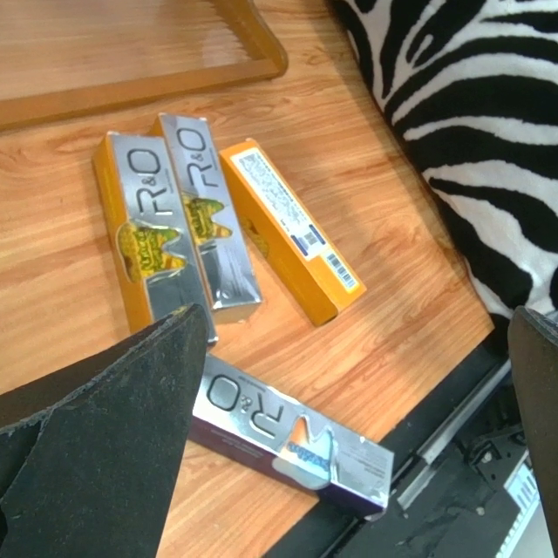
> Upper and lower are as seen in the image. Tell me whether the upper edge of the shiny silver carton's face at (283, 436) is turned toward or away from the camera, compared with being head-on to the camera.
away from the camera
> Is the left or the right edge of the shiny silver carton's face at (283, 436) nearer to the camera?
the left edge
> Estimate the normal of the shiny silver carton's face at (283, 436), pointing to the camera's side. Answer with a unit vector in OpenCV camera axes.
(0.51, -0.42, -0.76)
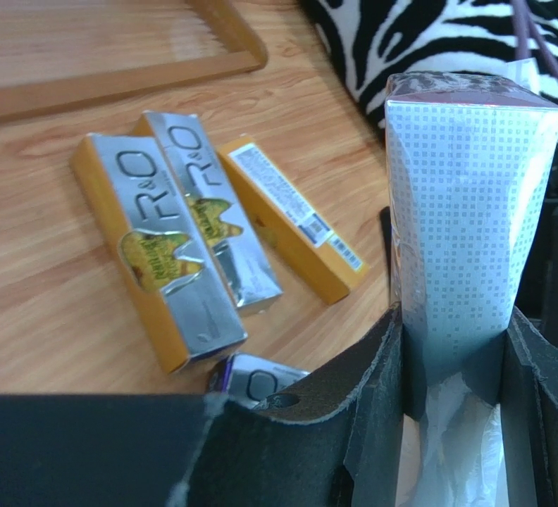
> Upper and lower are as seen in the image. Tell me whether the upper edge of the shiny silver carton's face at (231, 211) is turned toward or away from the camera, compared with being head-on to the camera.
away from the camera
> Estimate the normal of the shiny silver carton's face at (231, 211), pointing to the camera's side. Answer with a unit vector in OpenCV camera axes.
(0.51, -0.46, -0.73)
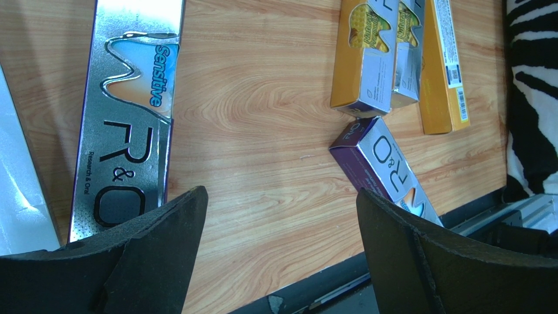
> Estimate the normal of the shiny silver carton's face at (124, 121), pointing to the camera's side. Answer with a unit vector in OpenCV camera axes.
(0.51, -0.05, -0.86)
